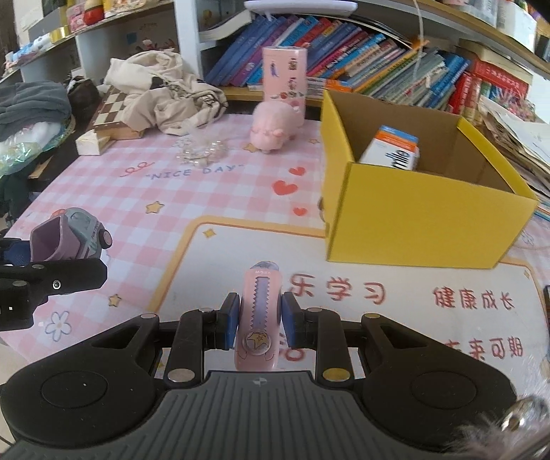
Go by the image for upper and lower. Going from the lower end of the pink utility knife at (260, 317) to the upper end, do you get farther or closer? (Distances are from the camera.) Farther.
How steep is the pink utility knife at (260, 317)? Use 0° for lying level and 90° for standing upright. 7 degrees.
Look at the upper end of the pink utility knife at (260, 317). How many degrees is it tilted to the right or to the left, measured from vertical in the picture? To the right by 4 degrees.
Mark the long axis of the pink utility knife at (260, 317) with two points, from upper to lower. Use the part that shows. (264, 260) and (256, 372)
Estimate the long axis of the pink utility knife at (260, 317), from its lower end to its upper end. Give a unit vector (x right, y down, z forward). [0.03, -0.79, 0.61]
